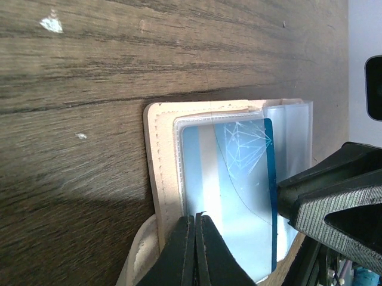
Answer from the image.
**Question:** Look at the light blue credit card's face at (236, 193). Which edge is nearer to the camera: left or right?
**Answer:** left

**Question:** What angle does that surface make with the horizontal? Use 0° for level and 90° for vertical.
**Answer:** 18 degrees

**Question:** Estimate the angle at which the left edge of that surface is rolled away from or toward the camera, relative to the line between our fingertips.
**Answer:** toward by 33 degrees

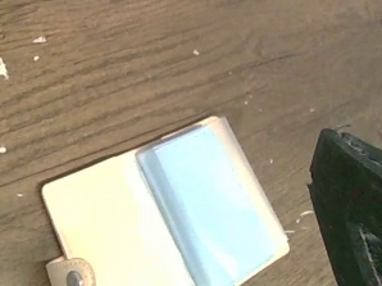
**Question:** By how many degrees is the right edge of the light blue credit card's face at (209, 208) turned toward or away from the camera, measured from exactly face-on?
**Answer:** away by 33 degrees

